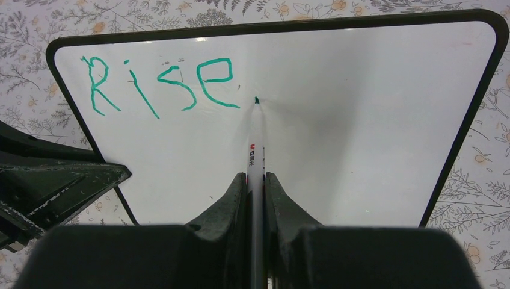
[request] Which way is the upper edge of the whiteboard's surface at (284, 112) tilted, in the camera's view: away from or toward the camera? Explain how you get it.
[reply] Normal (right, down, forward): x=-0.12, y=0.55, z=-0.83
Result: Toward the camera
